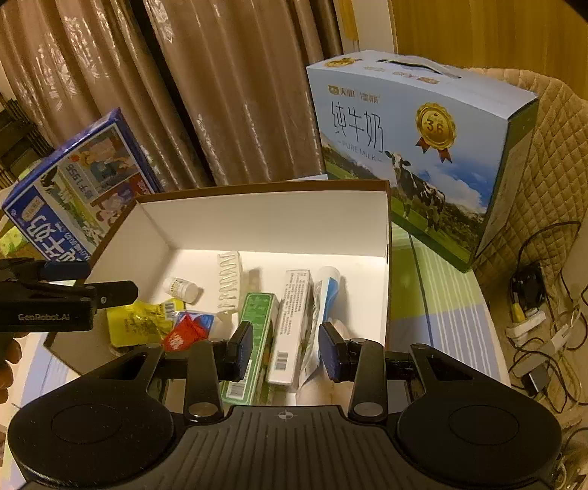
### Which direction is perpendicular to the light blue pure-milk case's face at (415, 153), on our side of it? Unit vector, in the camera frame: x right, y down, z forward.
x=-0.81, y=0.53, z=-0.25

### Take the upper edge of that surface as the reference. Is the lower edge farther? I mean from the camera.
yes

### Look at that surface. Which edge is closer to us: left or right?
right

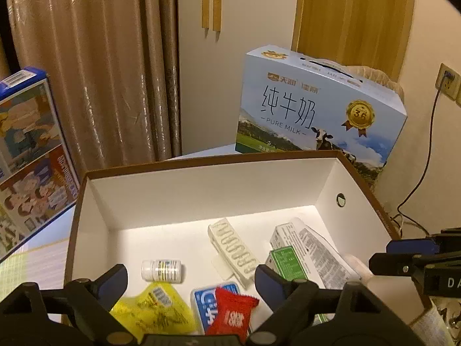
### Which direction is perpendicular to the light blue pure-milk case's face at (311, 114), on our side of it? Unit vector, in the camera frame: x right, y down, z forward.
x=-0.46, y=0.53, z=-0.71

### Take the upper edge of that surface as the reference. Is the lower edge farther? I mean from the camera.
yes

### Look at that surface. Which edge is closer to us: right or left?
right

